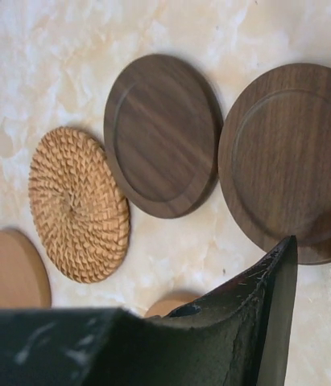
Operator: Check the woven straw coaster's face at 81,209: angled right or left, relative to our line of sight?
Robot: left
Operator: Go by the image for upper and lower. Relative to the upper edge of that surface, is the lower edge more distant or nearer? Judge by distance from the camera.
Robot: more distant
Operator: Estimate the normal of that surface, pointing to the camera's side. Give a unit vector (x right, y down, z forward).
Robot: (-0.77, 0.13, -0.62)
